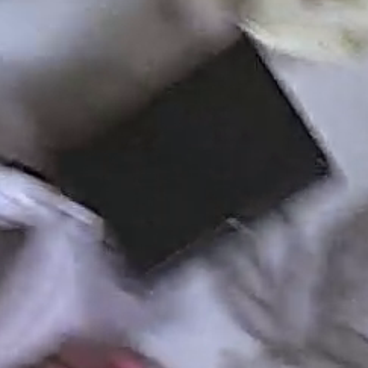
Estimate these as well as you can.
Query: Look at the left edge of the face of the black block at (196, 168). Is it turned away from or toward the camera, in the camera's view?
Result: toward the camera
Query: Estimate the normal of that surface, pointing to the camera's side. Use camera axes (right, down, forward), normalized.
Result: x=0.15, y=-0.10, z=-0.98
